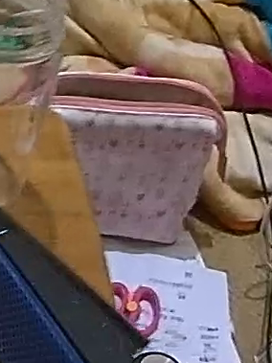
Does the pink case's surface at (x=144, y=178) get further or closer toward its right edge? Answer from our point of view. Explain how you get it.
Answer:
Normal (right, down, forward): (0.30, 0.59, -0.75)
Result: further
